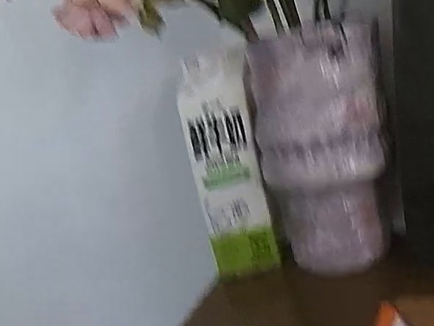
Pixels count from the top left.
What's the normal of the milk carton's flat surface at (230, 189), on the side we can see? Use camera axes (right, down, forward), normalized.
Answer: x=-0.24, y=0.26, z=-0.94
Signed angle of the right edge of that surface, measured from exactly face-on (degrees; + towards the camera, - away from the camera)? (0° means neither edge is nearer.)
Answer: 13
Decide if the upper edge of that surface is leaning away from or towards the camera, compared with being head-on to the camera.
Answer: Towards.
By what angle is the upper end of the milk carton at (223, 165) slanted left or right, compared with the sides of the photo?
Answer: Left by 11°.
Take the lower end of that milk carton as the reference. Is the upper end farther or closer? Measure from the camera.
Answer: Closer.
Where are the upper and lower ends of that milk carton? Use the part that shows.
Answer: (206, 52) and (248, 276)
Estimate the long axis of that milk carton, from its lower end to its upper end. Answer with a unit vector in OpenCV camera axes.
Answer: x=-0.23, y=-0.96, z=-0.19
